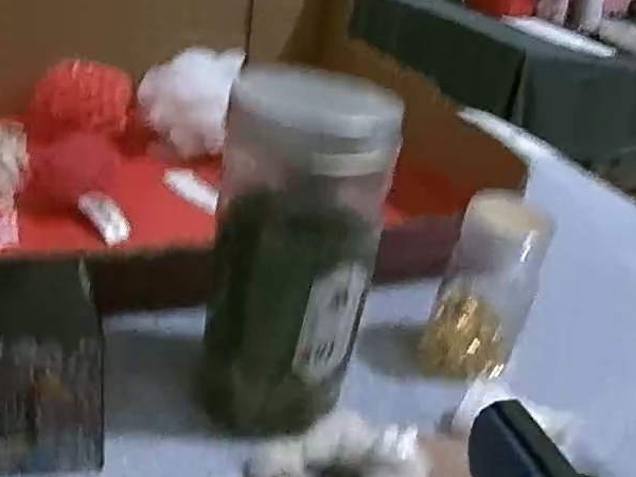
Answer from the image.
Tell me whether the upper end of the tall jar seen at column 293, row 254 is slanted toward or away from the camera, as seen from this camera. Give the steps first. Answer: Ends: upper column 329, row 73; lower column 251, row 435
Axis, lower to upper (right, down, forward): x=0.20, y=-0.88, z=-0.44
Result: Toward.
